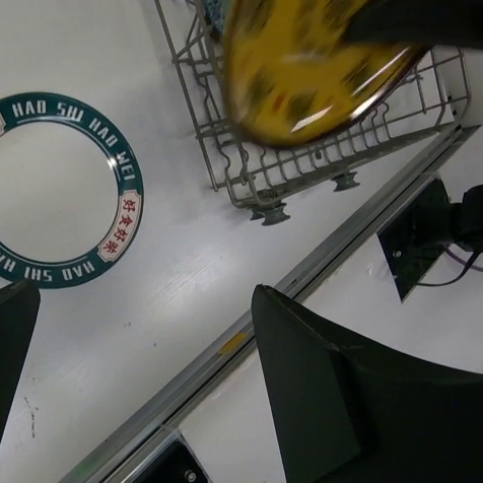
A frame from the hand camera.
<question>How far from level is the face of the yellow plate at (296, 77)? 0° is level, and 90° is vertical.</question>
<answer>31 degrees</answer>
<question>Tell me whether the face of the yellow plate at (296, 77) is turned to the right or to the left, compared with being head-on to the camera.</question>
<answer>To the right</answer>
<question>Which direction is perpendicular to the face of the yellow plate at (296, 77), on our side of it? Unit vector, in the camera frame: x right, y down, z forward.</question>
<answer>(0.28, 0.37, -0.88)</answer>
